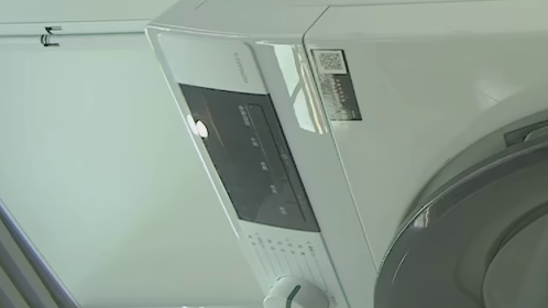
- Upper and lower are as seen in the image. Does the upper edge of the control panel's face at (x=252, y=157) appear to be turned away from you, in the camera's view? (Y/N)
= N
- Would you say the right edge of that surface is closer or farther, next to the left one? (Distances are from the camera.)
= closer
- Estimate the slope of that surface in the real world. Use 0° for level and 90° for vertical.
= 79°
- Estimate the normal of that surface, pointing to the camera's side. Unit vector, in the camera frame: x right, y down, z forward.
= x=-0.56, y=0.61, z=-0.55
